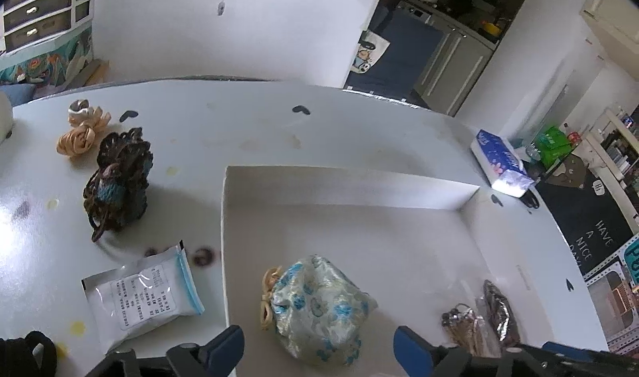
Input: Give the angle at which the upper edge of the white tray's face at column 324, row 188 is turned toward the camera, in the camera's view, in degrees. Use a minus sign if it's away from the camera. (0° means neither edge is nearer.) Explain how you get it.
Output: Normal (right, down, forward): x=0.26, y=0.64, z=-0.72
Result: 42
